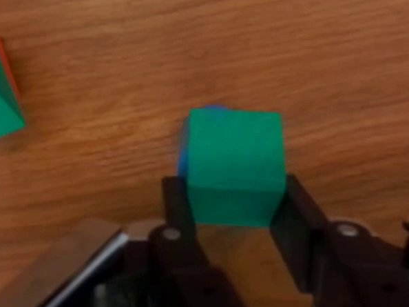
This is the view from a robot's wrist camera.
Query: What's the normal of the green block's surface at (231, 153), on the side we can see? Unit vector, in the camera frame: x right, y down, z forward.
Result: (0.03, -0.55, -0.84)
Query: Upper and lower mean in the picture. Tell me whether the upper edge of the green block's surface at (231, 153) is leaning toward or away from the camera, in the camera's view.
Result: Away from the camera
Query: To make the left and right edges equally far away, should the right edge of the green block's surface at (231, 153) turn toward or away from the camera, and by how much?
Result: Turn it 5° toward the camera
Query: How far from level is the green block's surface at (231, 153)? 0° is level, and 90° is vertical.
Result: 48°
